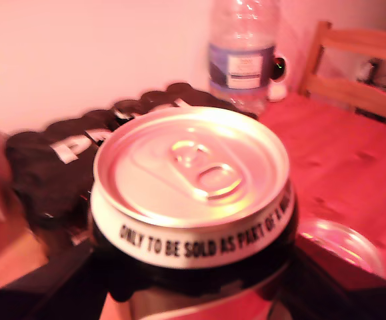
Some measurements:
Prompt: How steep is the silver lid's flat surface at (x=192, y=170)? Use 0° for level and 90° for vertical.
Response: 6 deg

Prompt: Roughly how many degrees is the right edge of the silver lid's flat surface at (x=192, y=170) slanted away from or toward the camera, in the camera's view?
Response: 1 deg toward the camera

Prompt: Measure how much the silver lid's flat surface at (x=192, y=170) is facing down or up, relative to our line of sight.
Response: 47 deg up

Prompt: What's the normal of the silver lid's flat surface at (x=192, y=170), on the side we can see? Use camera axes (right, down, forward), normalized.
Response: [-0.01, -0.75, -0.66]

